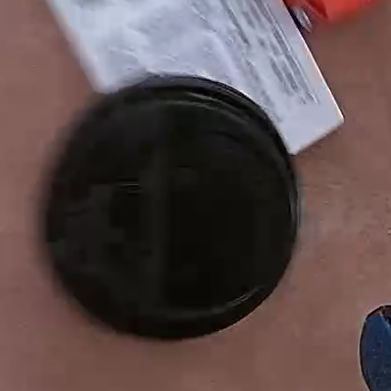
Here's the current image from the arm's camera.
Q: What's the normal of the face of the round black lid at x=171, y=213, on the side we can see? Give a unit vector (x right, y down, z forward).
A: [0.19, 0.10, -0.98]
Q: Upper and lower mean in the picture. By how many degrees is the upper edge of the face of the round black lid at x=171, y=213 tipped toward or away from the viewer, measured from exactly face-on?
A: toward by 7°
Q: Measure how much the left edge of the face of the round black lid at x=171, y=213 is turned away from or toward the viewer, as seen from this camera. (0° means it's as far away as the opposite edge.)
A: toward by 9°
